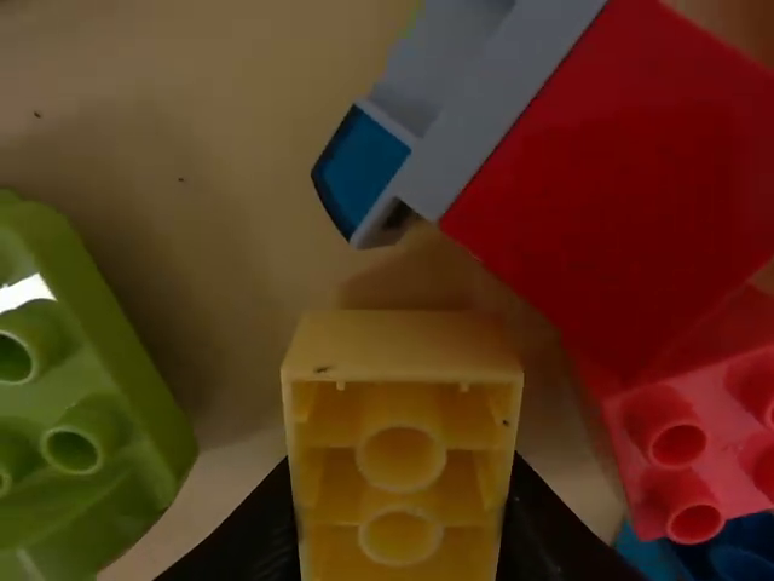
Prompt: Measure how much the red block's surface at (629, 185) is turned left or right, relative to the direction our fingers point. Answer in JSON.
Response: {"direction": "left", "degrees": 16}

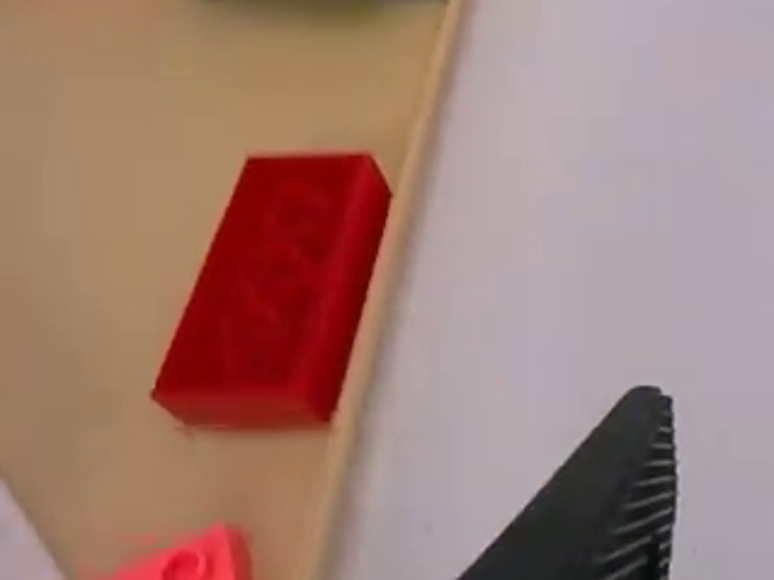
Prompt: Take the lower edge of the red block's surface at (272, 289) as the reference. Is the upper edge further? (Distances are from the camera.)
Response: Yep.

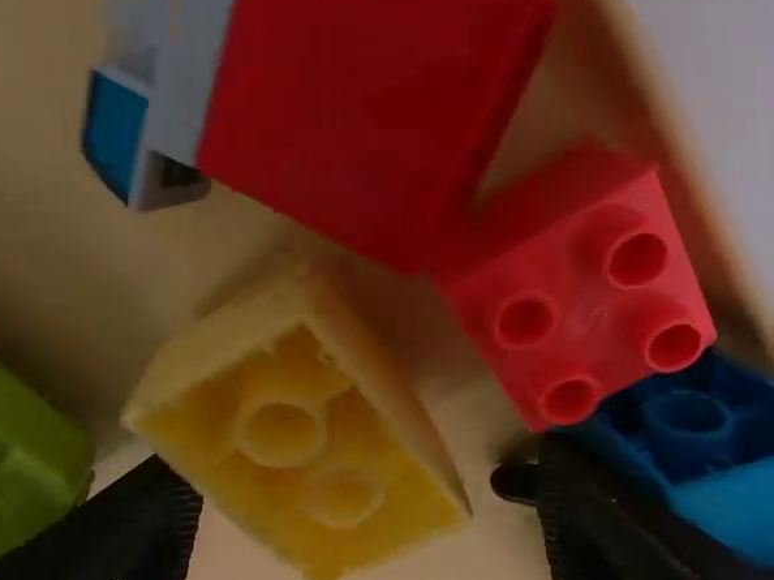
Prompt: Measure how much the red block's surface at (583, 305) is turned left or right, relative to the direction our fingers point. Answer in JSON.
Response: {"direction": "none", "degrees": 0}

